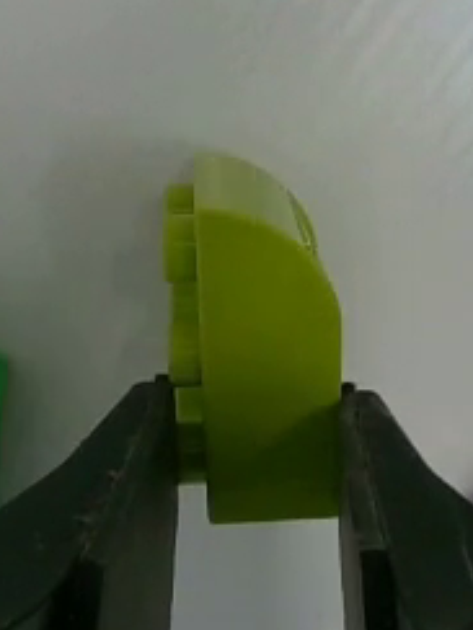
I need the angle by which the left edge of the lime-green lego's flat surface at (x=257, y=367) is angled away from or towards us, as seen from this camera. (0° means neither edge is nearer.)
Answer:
4° towards
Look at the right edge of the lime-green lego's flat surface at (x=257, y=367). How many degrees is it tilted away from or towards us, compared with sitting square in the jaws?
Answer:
6° away
